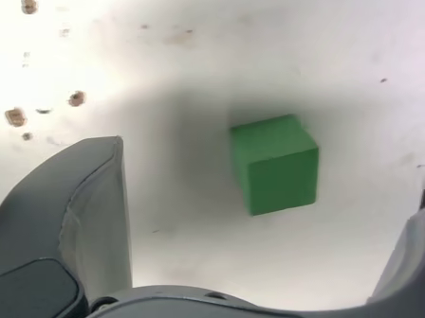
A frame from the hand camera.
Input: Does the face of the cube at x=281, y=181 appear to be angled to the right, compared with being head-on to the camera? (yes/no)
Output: Yes
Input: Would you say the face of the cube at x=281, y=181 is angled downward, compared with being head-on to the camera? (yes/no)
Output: Yes
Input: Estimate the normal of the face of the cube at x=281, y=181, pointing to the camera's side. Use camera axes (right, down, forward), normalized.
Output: (0.22, 0.54, -0.81)
